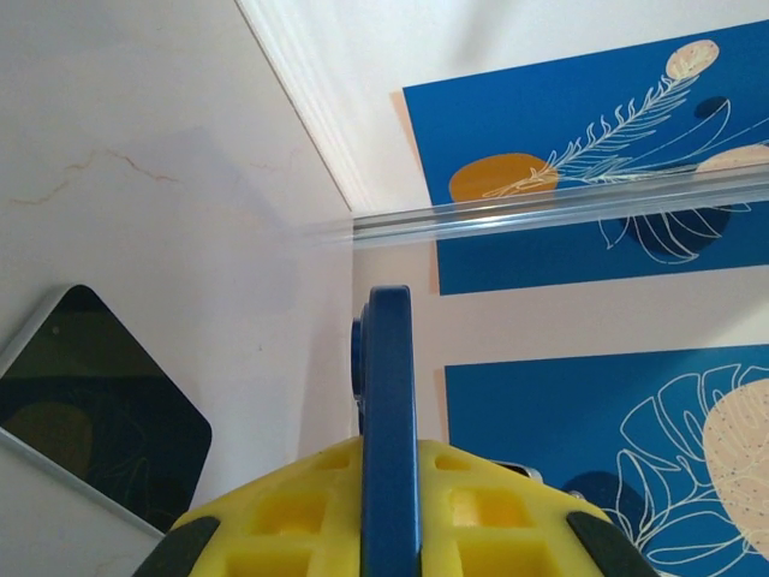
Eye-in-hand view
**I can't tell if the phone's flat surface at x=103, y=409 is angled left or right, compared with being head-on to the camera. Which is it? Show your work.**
Normal (right, down, forward): (0.98, -0.08, -0.19)
Result: Right

